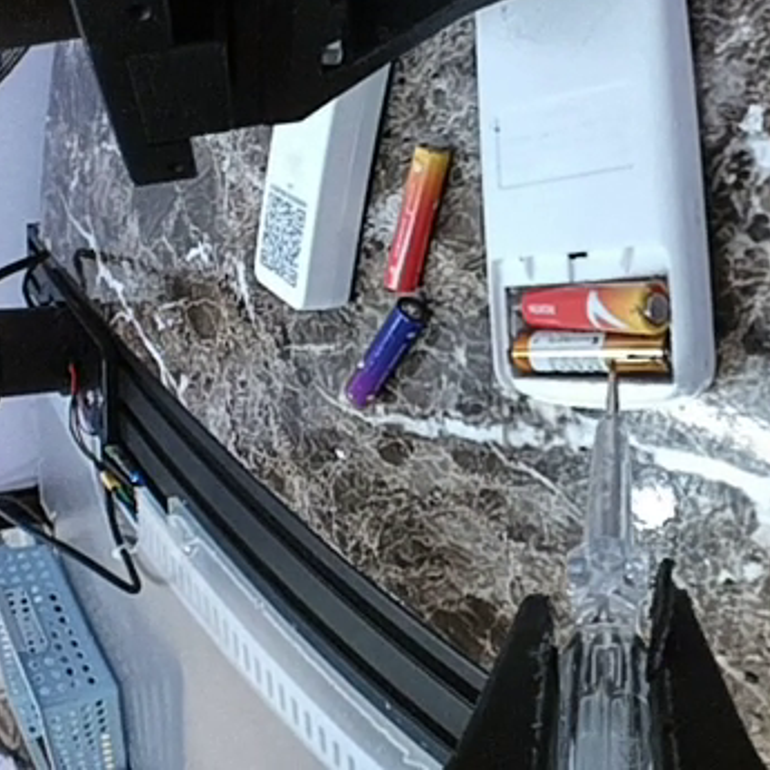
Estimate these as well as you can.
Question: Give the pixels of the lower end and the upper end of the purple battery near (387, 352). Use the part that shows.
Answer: (354, 405) and (421, 300)

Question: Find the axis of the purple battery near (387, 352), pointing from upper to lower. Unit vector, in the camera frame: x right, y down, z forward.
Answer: x=-0.43, y=0.64, z=0.64

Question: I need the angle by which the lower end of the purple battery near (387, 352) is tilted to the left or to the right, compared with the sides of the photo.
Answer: 33 degrees to the left

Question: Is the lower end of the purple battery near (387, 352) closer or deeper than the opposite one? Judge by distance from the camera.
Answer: deeper

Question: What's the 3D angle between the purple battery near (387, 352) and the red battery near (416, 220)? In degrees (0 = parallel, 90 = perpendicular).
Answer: 19 degrees

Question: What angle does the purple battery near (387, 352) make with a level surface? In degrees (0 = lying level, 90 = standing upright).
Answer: 3 degrees

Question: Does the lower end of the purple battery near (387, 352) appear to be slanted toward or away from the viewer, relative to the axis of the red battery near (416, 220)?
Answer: away from the viewer

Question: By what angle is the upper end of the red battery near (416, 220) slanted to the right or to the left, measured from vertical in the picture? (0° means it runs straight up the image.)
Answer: 14 degrees to the right

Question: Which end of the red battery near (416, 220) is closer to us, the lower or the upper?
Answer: the upper end

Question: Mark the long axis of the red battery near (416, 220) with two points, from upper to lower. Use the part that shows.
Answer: (435, 147) and (399, 293)

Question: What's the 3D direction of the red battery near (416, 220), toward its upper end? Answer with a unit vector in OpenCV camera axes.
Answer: x=0.19, y=-0.84, z=-0.51

